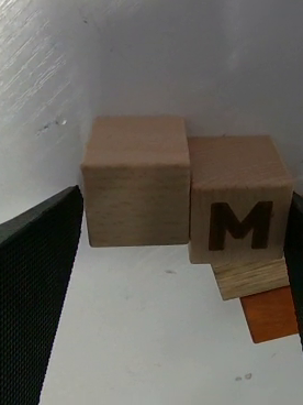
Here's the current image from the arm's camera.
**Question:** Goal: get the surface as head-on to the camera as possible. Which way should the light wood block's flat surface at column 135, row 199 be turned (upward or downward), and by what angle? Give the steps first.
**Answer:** Normal (right, down, forward): x=-0.04, y=0.54, z=-0.84
Result: Turn it 32 degrees up

